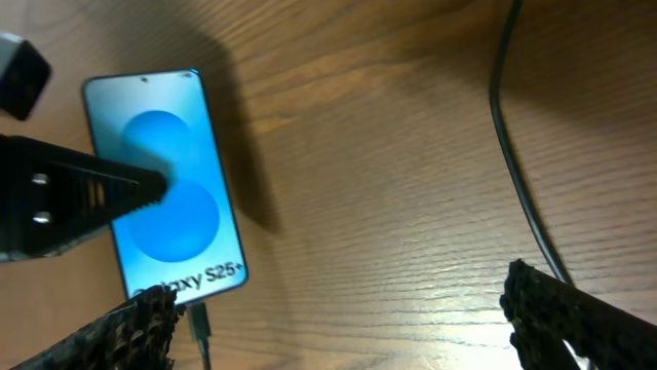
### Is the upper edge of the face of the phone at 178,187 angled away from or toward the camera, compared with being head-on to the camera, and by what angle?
6° away.

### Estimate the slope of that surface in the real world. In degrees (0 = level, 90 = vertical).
49°.

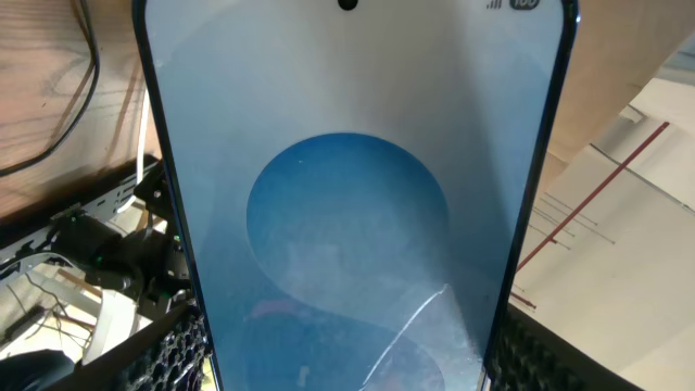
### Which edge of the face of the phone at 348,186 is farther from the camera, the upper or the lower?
Lower.

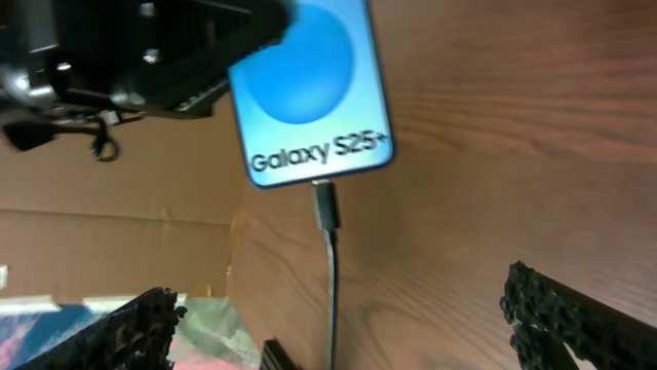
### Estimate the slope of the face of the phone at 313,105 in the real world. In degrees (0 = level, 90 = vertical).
45°.

